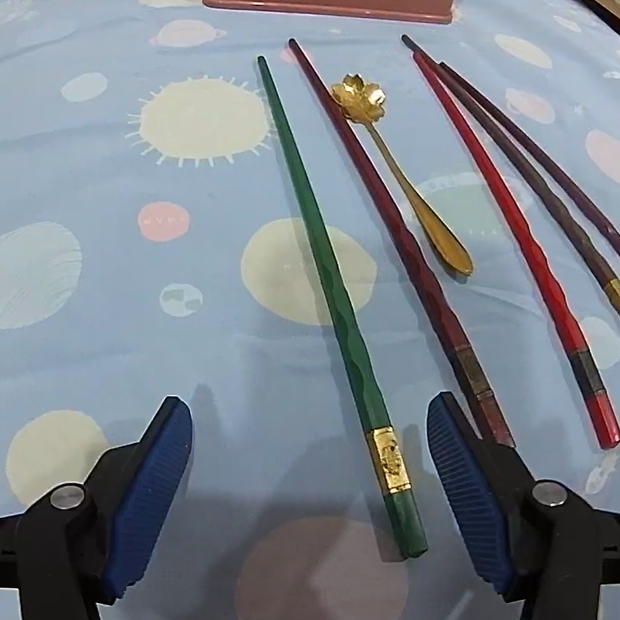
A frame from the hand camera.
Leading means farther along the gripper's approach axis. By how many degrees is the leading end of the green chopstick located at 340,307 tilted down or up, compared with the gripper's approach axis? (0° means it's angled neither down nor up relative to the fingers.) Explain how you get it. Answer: Ends: upper 259,56; lower 416,557
Axis, lower to upper (right, down, forward): (-0.24, -0.86, 0.46)
Fingers: (-0.02, -0.33, 0.94)
Result: up by 42 deg
